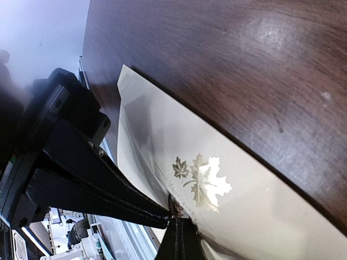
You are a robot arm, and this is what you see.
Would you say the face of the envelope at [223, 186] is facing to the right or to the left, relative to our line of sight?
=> left
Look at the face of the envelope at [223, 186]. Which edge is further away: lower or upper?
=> lower
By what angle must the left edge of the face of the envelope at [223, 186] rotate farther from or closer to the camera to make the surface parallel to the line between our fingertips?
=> turn it closer to the camera by 53°
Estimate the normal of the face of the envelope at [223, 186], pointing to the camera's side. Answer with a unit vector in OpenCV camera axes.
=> [-0.82, 0.07, -0.57]
